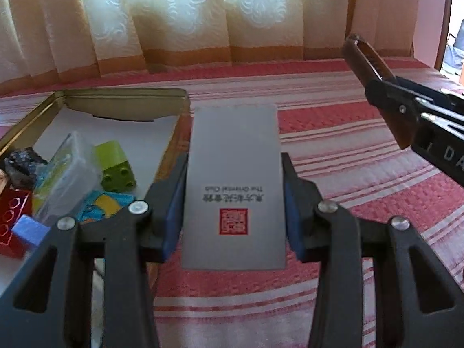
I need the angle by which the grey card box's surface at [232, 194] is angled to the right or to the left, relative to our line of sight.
3° left
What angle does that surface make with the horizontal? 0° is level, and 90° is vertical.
24°
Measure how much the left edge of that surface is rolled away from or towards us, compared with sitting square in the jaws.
4° away
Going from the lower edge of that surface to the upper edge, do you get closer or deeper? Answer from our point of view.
deeper
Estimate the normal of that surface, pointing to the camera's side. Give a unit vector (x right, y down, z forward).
(-0.05, -0.35, -0.94)
